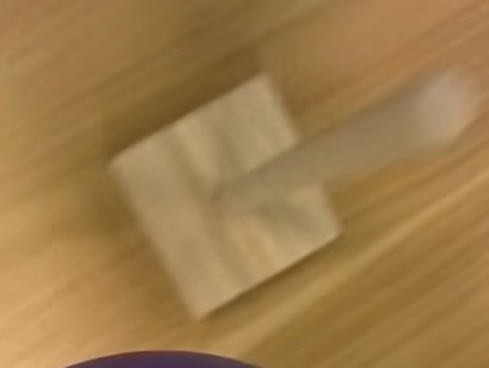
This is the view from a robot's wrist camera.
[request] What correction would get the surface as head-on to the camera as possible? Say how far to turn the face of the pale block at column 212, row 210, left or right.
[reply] turn it 15 deg left
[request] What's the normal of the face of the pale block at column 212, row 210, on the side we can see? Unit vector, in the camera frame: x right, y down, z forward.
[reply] [0.30, -0.11, -0.95]
